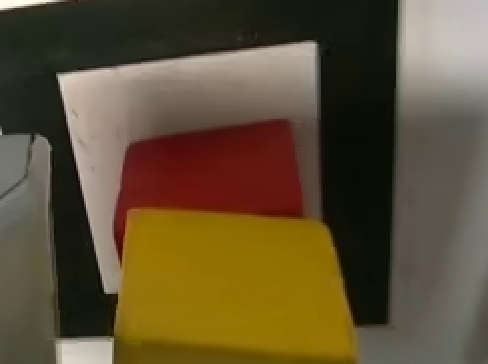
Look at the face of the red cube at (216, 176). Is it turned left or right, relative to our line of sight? left
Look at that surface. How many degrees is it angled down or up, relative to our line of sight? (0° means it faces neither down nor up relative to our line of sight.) 59 degrees up
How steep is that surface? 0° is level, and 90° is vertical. 90 degrees
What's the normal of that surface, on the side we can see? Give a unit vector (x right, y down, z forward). (-0.12, -0.84, -0.52)
